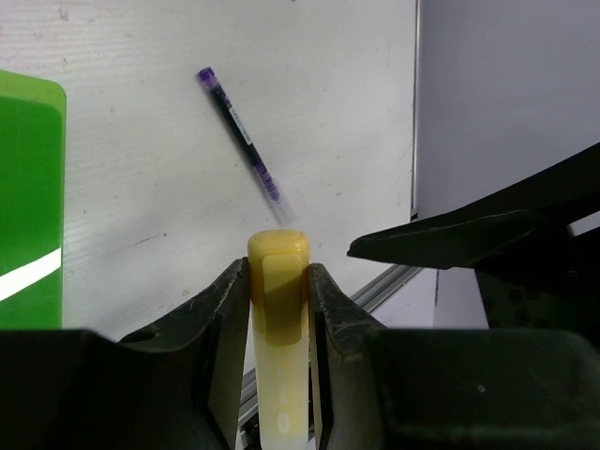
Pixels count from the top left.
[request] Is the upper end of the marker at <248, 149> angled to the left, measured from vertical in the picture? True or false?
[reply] True
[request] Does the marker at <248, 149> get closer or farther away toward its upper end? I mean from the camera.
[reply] Closer
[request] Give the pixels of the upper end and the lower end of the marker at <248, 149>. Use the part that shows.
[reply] <204, 68> and <289, 222>
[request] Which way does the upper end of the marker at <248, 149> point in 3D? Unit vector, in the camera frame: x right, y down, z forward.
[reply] (-0.36, -0.67, -0.65)
